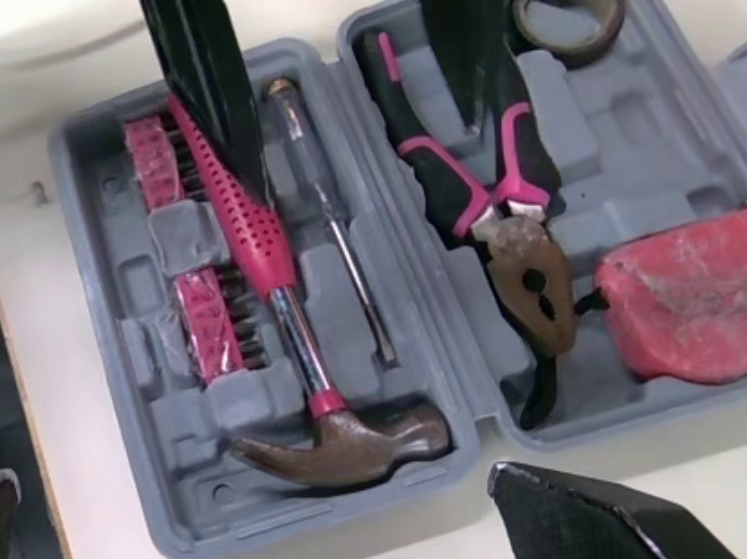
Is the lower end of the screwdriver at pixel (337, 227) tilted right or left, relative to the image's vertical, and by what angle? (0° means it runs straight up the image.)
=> 22° right
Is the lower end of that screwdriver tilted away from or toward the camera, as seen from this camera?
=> Toward
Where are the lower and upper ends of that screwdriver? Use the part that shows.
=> (392, 366) and (277, 78)
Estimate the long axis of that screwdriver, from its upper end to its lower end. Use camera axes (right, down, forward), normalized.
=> [0.35, 0.83, -0.44]
